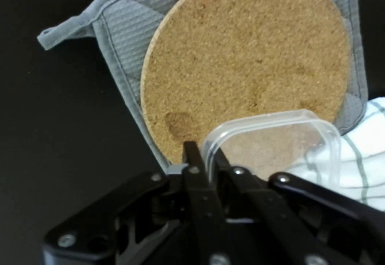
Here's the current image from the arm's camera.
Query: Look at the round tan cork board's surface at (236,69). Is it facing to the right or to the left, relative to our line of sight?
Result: to the right
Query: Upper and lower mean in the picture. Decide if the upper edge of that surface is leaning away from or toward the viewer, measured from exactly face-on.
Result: toward the viewer
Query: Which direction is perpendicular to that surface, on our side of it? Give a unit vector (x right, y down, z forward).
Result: [0.27, 0.35, -0.90]
